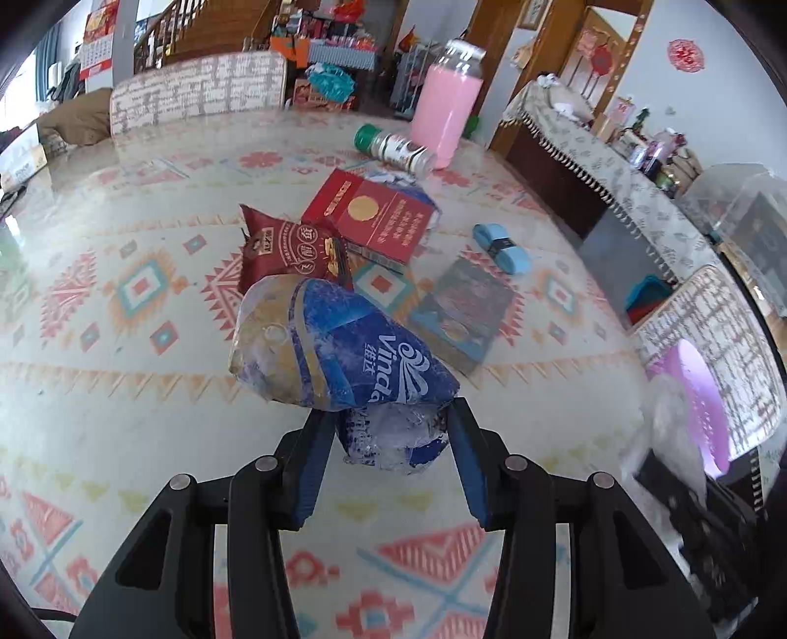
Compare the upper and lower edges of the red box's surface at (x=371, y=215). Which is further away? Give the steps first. Normal (right, down, forward): x=0.09, y=-0.20, z=-0.97
Result: upper
